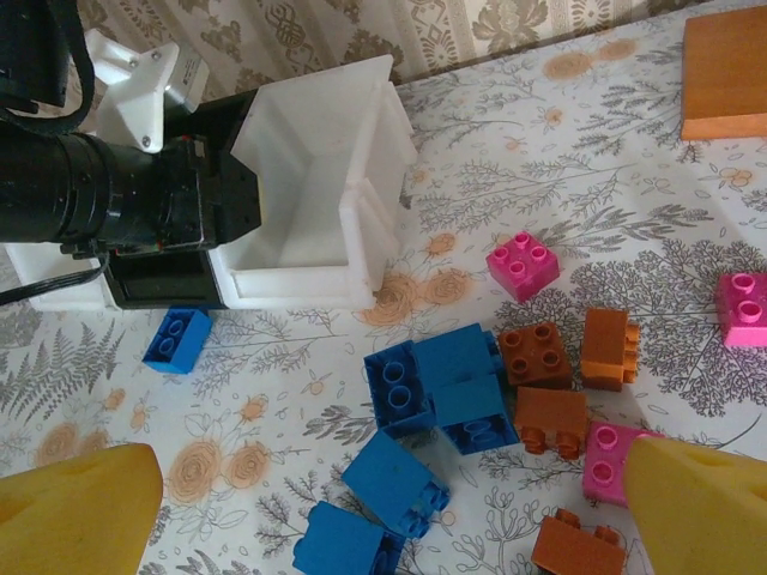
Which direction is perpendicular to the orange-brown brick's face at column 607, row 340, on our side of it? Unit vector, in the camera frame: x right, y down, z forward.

[-0.36, -0.56, -0.75]

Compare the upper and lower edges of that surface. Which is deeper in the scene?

Upper

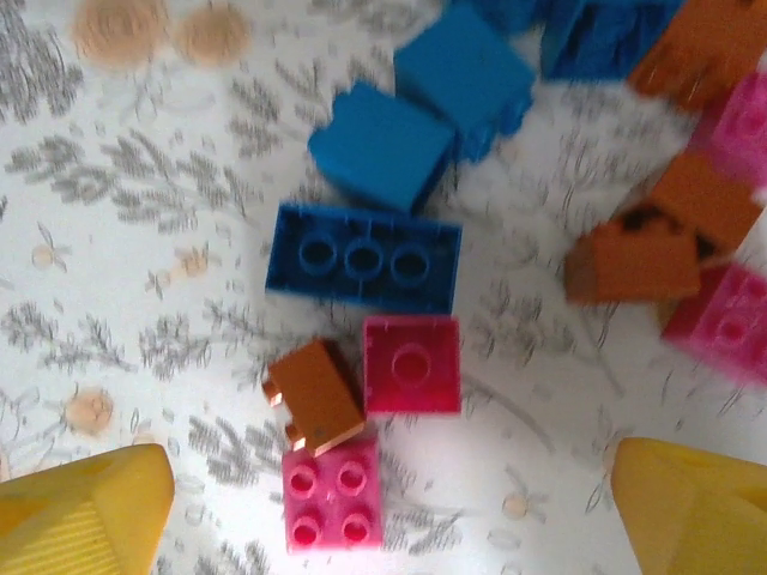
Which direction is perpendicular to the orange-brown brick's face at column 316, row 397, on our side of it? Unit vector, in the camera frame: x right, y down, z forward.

[-0.07, -0.12, -0.99]

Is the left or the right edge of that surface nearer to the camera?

Right

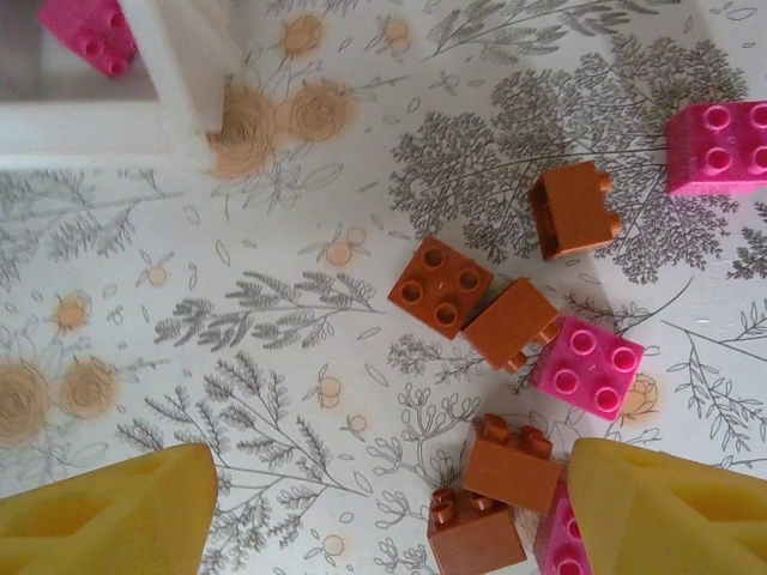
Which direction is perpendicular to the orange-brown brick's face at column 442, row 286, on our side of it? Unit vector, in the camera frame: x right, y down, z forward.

[-0.18, -0.01, -0.98]

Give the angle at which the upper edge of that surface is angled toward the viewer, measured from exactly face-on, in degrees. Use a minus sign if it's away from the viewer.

0

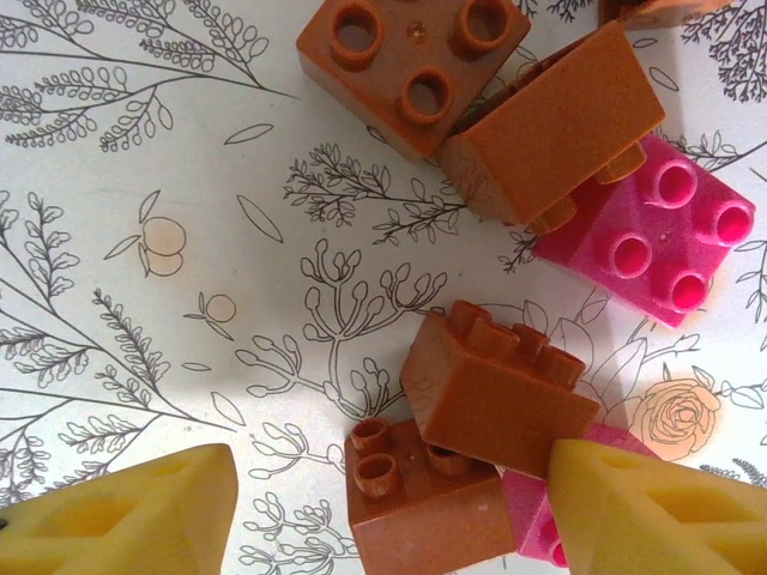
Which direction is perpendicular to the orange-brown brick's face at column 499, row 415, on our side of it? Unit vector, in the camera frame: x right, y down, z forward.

[0.07, 0.21, -0.98]

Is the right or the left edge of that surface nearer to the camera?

Left

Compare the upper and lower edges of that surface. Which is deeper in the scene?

Lower

